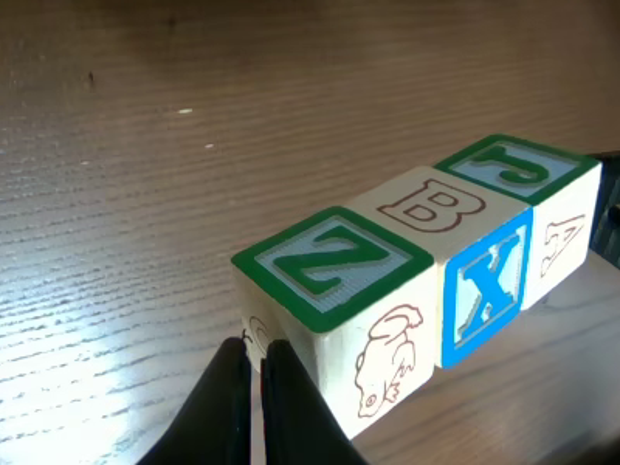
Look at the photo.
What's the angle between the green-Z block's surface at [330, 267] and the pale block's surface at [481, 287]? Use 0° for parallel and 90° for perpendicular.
82°.
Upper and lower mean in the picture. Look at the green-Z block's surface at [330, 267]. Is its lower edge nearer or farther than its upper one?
Nearer.
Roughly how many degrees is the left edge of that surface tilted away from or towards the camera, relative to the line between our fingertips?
7° away.
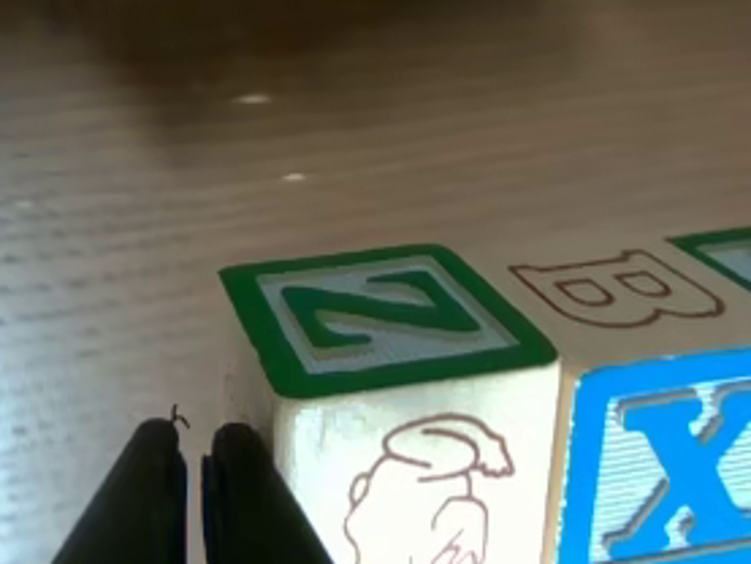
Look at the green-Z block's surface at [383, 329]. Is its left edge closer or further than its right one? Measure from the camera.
Closer.
